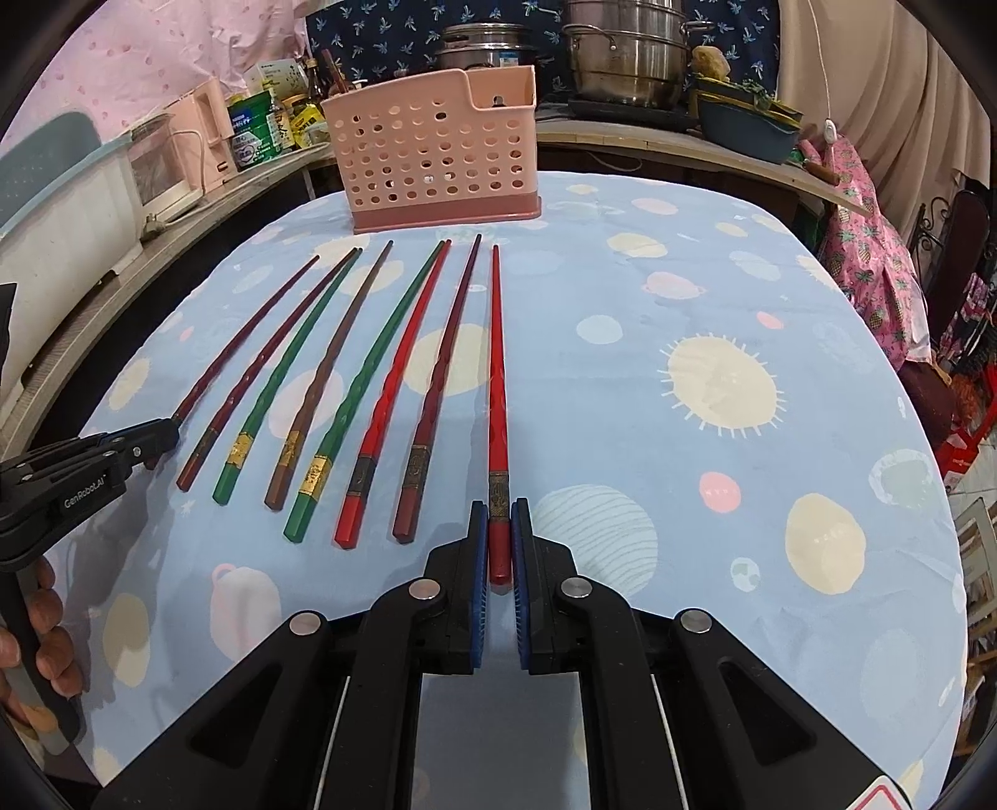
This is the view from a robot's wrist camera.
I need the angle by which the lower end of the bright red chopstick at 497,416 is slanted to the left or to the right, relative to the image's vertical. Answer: 1 degree to the right
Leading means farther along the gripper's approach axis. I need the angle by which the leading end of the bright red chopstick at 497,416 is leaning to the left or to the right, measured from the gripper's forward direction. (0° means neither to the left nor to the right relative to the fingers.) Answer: 1 degree to the left
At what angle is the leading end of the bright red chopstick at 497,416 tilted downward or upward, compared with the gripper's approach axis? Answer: 32 degrees upward
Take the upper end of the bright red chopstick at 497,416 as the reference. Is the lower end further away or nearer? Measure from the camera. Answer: nearer
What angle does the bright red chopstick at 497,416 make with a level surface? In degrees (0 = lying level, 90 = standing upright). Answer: 4 degrees
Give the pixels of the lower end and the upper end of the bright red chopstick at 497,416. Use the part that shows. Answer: 500,587 and 495,245
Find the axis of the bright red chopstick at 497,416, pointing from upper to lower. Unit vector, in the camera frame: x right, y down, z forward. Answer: x=0.01, y=0.71, z=-0.71
